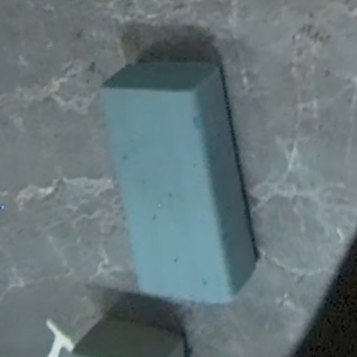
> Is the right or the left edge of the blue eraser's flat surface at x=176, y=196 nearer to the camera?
Right.
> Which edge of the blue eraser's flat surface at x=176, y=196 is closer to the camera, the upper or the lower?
Upper.
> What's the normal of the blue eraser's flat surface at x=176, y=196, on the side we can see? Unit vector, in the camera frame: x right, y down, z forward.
[-0.58, 0.54, -0.61]
